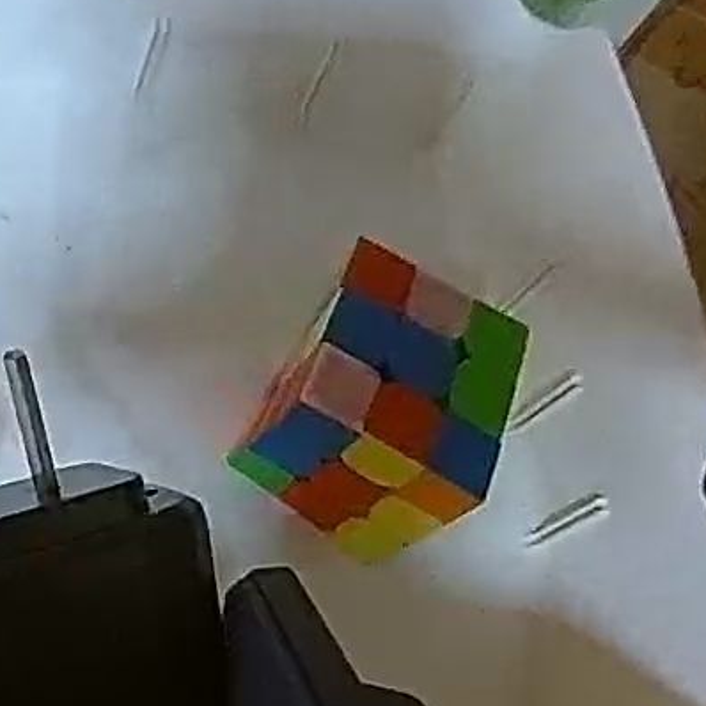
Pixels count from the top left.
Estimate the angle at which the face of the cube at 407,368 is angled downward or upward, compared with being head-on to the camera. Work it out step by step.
Normal (right, down, forward): x=0.39, y=-0.44, z=-0.81
Result: 28° upward

